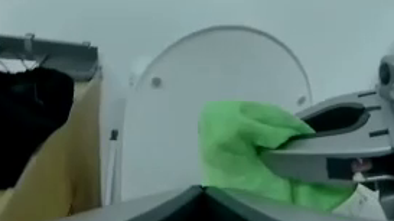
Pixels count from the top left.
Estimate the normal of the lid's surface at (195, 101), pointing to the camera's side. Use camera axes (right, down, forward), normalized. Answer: (0.19, 0.35, -0.92)
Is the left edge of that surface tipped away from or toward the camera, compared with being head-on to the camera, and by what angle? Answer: toward the camera by 11 deg
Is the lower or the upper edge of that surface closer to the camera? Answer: the upper edge
